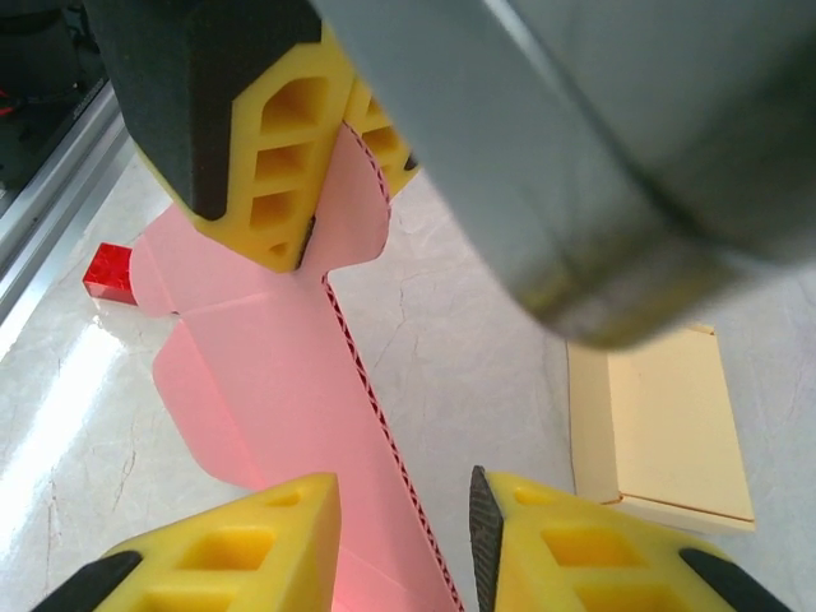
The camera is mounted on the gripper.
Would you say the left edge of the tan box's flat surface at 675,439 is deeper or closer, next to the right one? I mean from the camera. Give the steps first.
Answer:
Normal (right, down, forward): x=0.26, y=-0.46, z=-0.85
Result: closer
